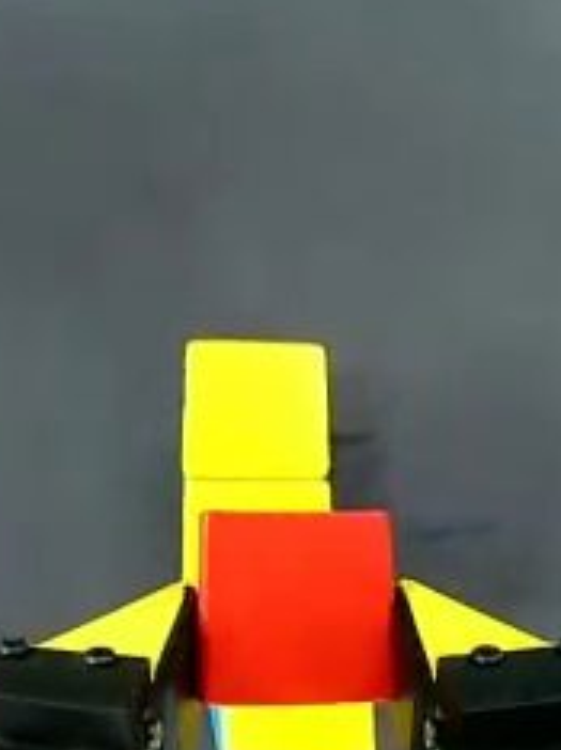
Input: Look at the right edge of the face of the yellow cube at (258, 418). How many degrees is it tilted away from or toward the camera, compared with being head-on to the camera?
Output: Away by 2 degrees.
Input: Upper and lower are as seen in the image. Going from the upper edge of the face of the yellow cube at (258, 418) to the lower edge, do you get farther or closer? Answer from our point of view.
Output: Closer.
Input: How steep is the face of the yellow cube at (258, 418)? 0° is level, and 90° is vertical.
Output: 1 degree.
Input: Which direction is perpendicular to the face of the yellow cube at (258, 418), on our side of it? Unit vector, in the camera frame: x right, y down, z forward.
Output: [0.07, -0.36, -0.93]
